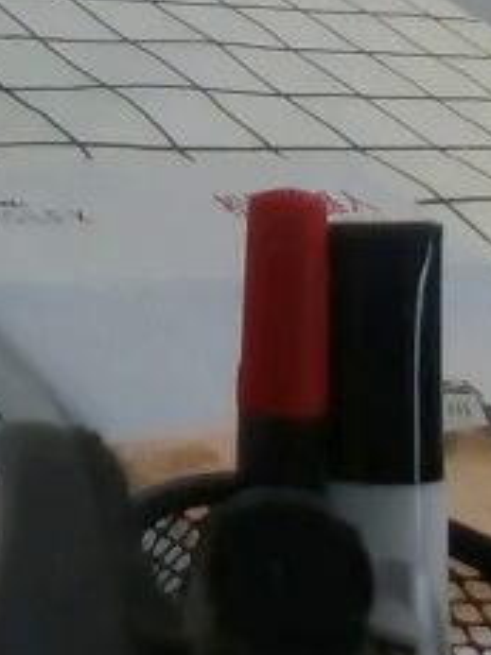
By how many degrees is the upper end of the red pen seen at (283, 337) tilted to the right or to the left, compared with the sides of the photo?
0°
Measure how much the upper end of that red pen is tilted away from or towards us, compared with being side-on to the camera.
towards us by 6°
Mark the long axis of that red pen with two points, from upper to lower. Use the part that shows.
(285, 191) and (282, 486)
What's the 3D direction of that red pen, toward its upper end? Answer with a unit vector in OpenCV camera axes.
x=0.02, y=-1.00, z=-0.10
